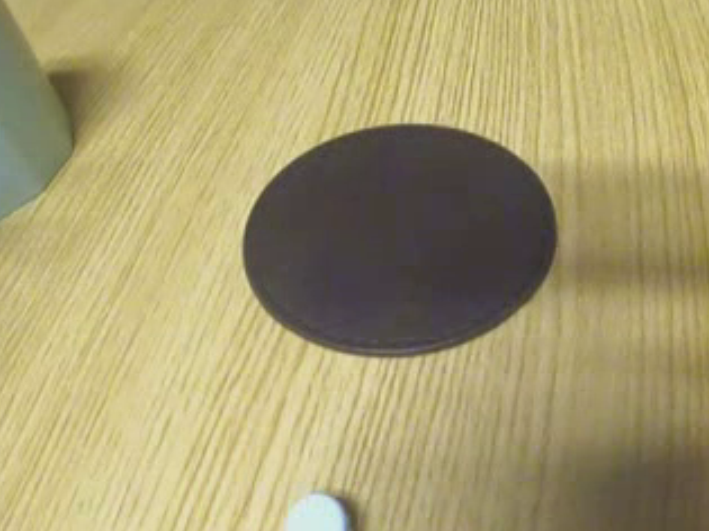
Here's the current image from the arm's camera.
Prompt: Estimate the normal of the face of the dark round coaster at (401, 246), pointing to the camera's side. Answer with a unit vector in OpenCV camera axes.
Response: [-0.15, -0.60, -0.78]

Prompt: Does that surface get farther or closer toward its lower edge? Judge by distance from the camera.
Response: closer

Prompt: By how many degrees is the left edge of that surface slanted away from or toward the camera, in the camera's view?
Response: away by 7 deg

